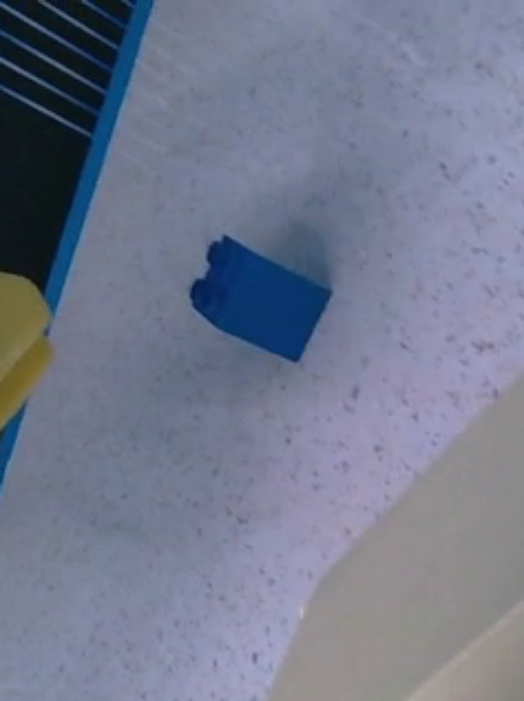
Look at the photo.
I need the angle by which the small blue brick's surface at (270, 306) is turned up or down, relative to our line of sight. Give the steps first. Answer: Normal (right, down, forward): [0.37, 0.30, -0.88]
Result: down by 16°
